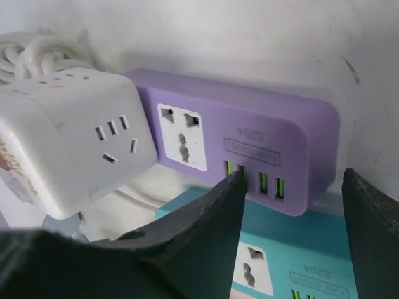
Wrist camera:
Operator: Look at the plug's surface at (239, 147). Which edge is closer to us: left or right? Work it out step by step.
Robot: Normal (right, down, forward): (-0.68, 0.38, -0.63)
Result: right
